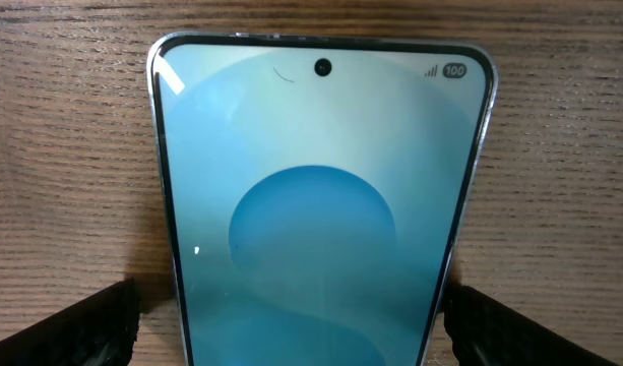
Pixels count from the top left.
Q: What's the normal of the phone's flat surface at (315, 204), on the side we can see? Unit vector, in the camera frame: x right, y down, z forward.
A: x=0.05, y=0.35, z=-0.93
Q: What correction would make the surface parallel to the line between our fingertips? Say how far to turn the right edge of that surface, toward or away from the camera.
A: turn it toward the camera by 1°
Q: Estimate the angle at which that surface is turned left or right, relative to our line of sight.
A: right by 4°
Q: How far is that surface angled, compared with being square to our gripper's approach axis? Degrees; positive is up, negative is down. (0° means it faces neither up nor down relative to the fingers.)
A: 5
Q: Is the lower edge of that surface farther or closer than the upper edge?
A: farther
